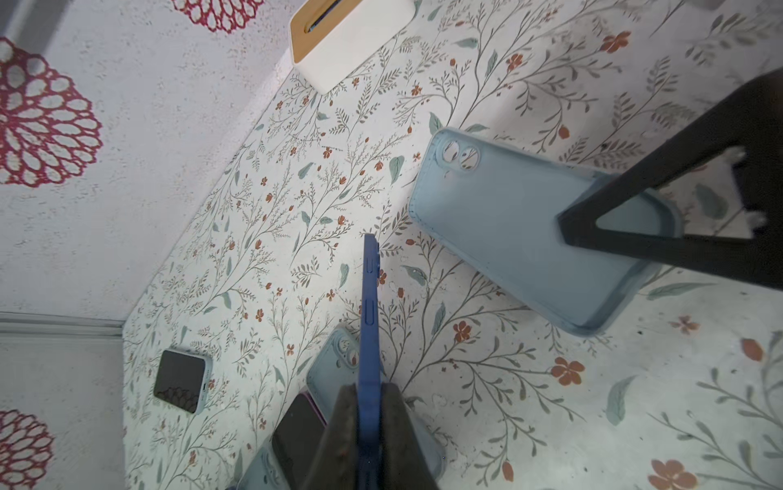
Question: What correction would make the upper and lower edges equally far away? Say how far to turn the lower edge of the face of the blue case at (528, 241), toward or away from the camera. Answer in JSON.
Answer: {"turn": "toward", "degrees": 6}

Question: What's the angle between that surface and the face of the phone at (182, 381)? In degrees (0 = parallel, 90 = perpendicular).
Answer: 29°

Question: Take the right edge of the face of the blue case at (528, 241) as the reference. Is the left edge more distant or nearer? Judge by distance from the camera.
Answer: more distant

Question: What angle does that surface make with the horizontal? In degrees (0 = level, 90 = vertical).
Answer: 28°

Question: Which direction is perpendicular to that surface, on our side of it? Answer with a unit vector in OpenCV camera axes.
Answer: (-0.74, 0.10, -0.67)

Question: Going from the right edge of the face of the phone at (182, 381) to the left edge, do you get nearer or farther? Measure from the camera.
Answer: farther

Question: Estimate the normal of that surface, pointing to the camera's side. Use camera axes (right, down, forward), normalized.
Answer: (-0.46, -0.27, -0.84)

